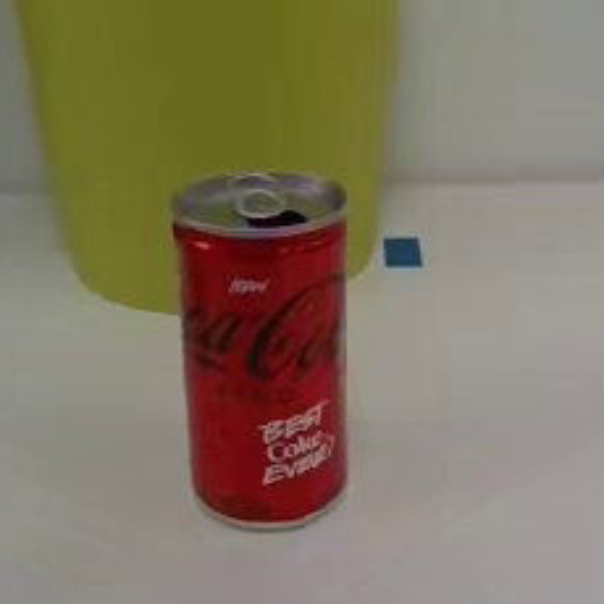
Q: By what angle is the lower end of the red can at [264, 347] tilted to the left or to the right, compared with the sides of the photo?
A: To the right by 2°.
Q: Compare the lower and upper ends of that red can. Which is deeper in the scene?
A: The lower end.
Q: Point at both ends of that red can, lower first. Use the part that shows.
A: [271, 525] and [256, 173]
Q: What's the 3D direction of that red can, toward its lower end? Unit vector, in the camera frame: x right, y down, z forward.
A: [0.02, 0.91, 0.42]
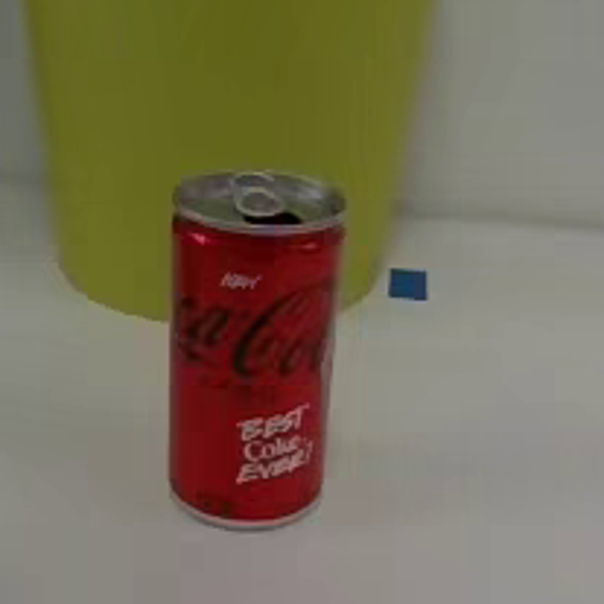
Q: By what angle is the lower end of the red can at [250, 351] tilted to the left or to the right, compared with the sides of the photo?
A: To the left by 3°.
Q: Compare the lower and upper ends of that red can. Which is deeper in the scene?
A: The lower end.
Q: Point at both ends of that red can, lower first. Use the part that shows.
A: [240, 527] and [260, 172]
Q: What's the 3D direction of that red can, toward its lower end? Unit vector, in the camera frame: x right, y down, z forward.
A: [-0.08, 0.92, 0.39]
